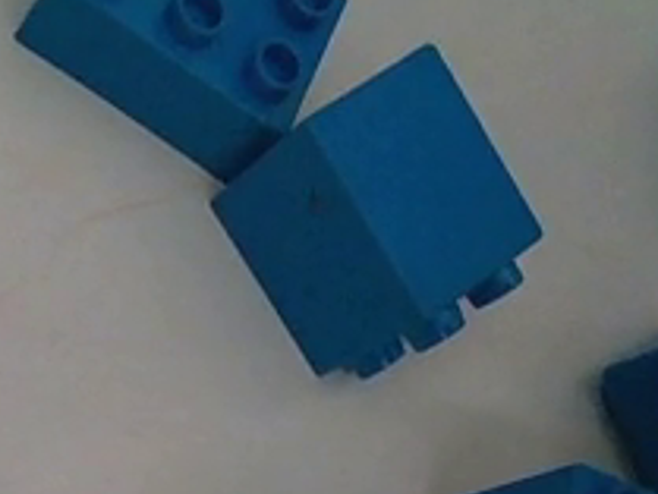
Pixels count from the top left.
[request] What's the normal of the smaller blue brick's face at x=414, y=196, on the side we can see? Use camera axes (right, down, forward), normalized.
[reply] [0.54, -0.33, -0.77]
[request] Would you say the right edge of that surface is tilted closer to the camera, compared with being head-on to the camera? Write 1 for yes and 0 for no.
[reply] 0
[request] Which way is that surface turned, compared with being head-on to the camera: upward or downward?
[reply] up
